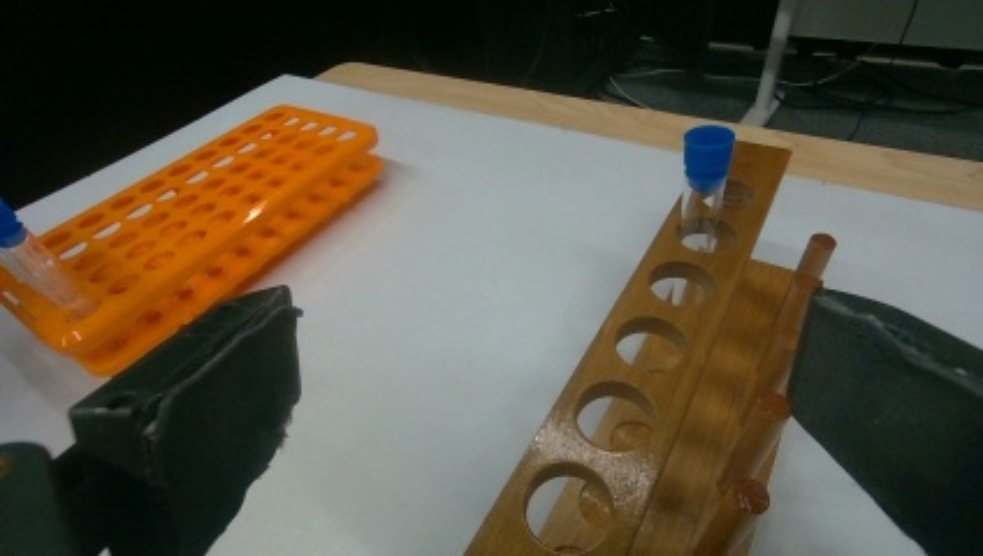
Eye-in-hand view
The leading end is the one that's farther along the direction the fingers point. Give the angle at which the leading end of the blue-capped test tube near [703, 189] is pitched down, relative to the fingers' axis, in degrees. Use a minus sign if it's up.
61
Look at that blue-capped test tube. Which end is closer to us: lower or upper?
The upper end
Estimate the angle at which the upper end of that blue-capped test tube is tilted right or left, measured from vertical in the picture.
Right by 8 deg
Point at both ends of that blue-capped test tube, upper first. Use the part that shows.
[711, 126] and [695, 250]
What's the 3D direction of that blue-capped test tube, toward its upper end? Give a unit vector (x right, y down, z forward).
[-0.19, -0.68, -0.71]
